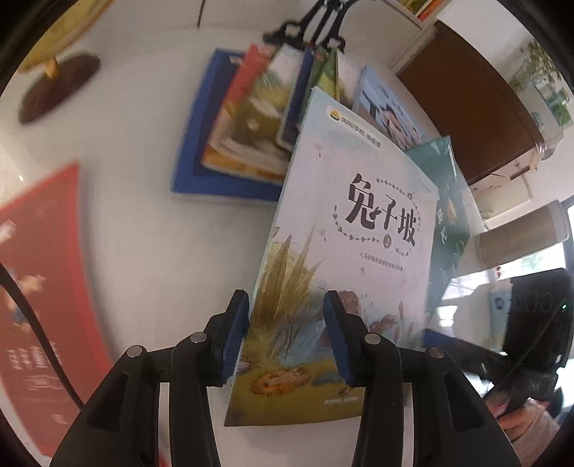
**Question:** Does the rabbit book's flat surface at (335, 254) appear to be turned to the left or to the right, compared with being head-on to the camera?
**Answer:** to the right

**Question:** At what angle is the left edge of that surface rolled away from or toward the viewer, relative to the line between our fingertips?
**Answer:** toward the viewer by 24 deg

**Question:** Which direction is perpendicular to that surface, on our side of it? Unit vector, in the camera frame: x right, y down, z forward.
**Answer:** (0.42, -0.06, -0.90)

